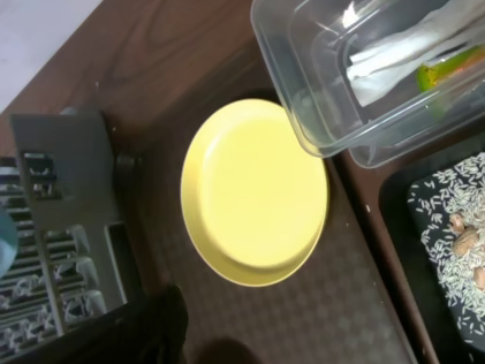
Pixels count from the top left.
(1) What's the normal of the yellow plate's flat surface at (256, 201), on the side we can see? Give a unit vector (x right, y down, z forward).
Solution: [-0.67, 0.02, -0.74]
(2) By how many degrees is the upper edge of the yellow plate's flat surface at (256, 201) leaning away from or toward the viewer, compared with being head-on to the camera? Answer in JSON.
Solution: {"direction": "toward", "degrees": 4}
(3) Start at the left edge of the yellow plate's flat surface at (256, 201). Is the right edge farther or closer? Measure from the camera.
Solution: Closer
